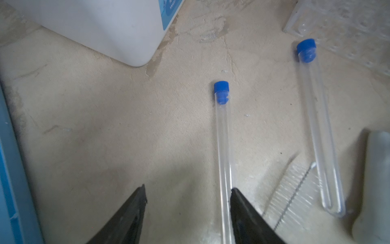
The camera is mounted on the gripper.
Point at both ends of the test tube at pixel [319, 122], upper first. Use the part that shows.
[305, 39] and [335, 216]
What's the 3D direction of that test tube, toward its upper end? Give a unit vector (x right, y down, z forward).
[0.04, -0.98, 0.21]
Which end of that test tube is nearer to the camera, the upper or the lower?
The lower end.
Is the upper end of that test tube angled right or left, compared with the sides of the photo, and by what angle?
10 degrees left.
